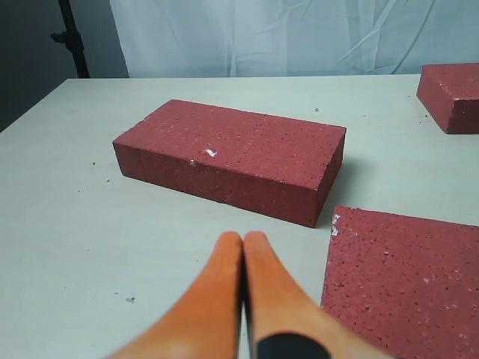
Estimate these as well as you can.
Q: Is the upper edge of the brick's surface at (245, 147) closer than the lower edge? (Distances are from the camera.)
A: no
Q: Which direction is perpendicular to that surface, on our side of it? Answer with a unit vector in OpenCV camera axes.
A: x=-0.06, y=-0.80, z=-0.60
